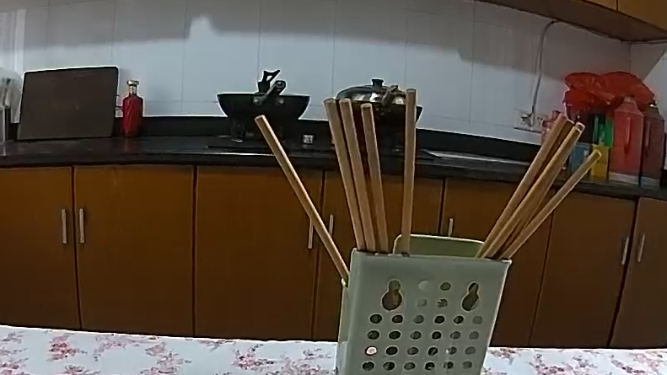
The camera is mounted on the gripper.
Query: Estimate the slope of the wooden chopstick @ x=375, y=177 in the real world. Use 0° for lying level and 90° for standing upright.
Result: 64°
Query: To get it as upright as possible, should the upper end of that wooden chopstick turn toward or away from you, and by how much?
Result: turn it away from me by 24°
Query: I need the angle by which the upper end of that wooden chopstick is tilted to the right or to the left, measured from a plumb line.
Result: to the left by 12°
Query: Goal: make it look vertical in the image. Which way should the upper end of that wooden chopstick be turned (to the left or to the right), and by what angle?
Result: turn it to the right by 7°
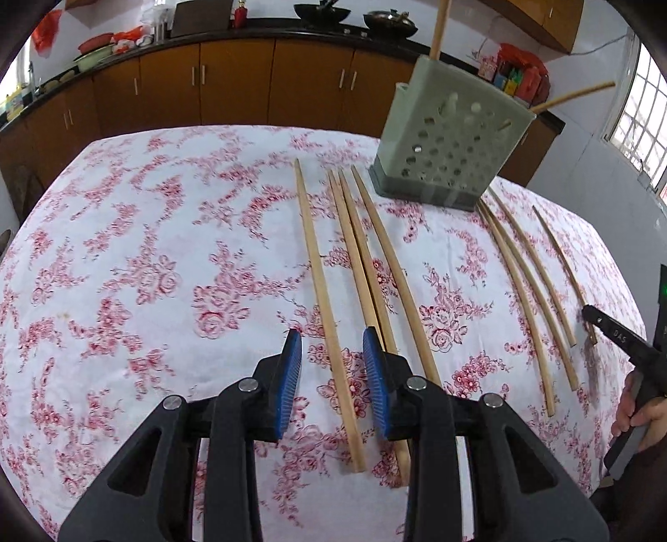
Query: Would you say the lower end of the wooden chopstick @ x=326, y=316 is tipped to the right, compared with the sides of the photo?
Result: yep
